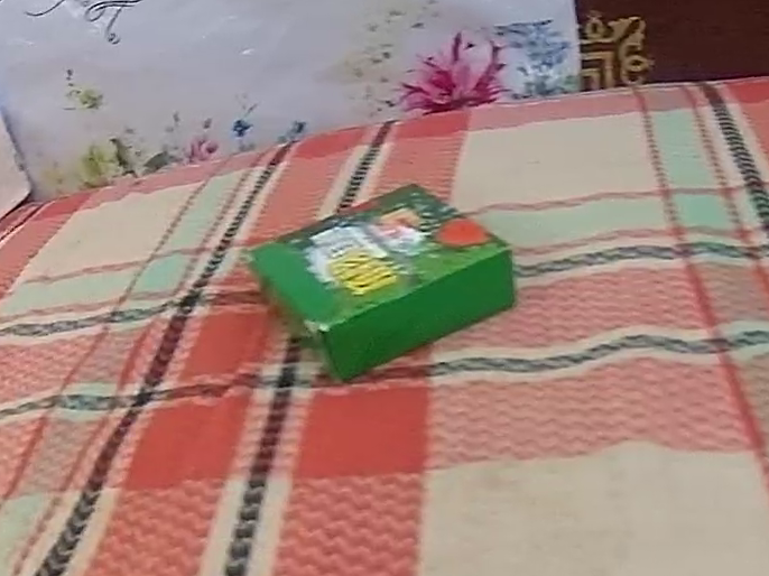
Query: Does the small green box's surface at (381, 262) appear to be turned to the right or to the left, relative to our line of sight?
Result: to the left
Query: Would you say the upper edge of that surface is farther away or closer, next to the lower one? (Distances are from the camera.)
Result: farther away
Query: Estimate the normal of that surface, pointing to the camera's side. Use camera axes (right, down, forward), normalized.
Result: (-0.18, -0.84, -0.52)
